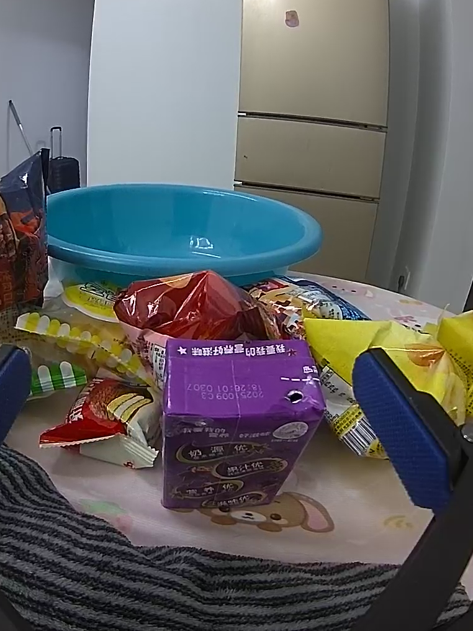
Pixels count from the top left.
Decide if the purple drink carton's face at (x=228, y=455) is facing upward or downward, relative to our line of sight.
down
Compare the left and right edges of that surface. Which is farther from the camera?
right
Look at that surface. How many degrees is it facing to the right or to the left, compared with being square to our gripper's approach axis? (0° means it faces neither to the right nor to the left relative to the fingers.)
0 degrees
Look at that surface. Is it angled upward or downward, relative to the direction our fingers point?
down
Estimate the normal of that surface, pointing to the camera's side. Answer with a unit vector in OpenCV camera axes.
[0.10, 0.63, -0.77]
